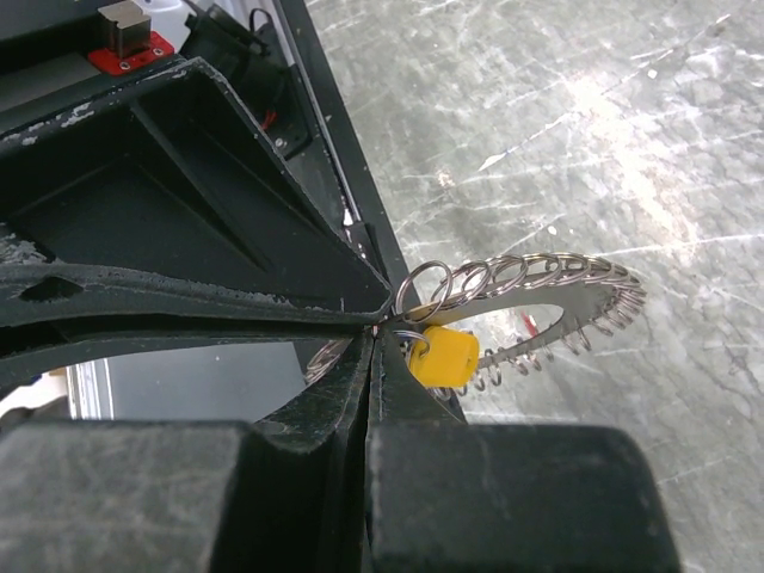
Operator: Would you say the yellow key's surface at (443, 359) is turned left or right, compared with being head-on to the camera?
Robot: right
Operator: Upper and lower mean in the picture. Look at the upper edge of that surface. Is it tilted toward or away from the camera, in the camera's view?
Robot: toward the camera
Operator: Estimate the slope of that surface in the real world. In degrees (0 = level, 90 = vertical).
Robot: 59 deg
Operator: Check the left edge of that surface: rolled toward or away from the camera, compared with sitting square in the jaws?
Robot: toward the camera
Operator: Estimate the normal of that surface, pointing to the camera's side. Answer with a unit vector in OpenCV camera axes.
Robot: x=0.44, y=0.10, z=-0.89
